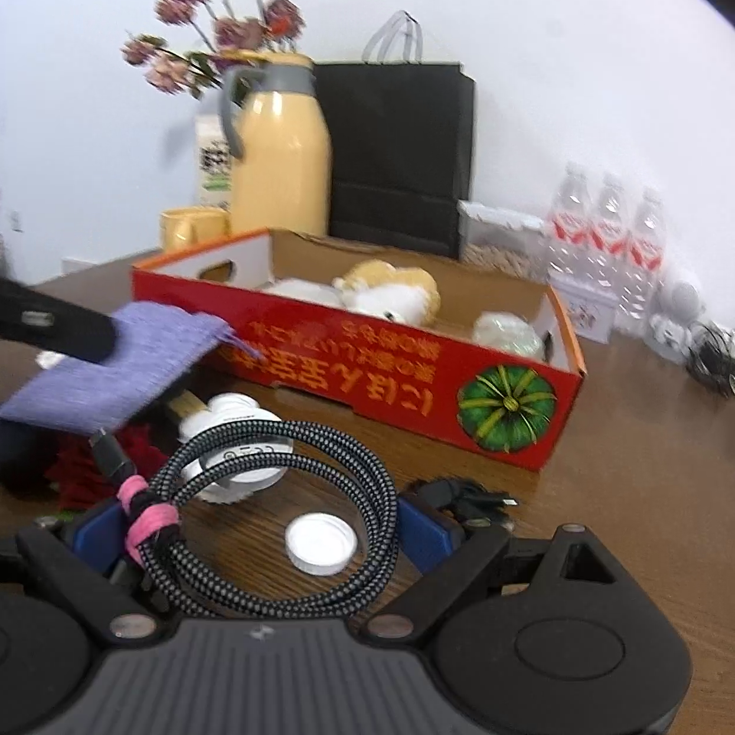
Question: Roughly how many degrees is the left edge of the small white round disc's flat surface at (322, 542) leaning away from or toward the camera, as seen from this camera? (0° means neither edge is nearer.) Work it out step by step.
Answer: Normal (right, down, forward): x=0.12, y=-0.86, z=-0.49
Result: 6 deg toward.

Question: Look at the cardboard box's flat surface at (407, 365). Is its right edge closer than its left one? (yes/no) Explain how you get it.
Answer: Normal (right, down, forward): x=-0.31, y=0.43, z=-0.85
Result: Yes.

